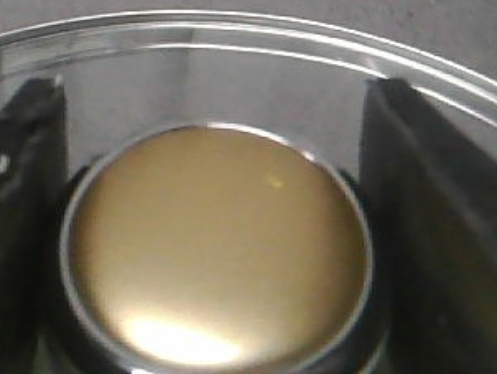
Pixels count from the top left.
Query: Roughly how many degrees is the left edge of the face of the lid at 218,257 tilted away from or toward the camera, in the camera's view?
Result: 2° toward.
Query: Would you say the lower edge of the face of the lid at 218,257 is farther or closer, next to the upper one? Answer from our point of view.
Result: Closer.
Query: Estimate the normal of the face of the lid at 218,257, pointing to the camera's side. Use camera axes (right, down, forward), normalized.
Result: (0.05, -0.63, -0.78)
